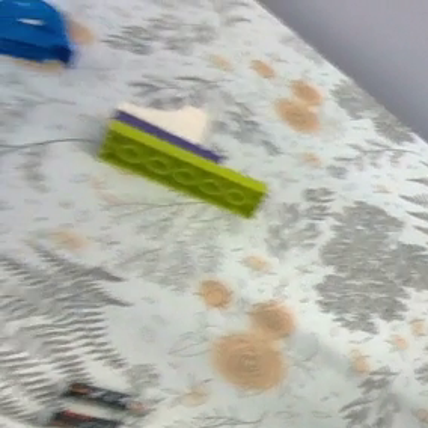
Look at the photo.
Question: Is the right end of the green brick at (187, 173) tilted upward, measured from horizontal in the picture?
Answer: no

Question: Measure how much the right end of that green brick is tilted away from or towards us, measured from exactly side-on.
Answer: 3° away

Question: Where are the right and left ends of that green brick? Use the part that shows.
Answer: (261, 203) and (102, 138)

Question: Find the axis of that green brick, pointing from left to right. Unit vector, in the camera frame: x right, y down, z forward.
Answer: [0.93, 0.36, 0.09]

